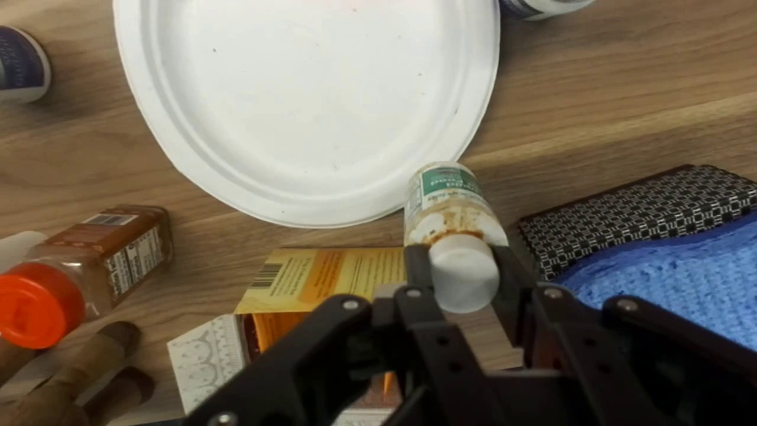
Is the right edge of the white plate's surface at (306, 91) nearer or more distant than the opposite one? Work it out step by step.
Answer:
Normal (right, down, forward): [-0.08, 0.35, -0.93]
Result: nearer
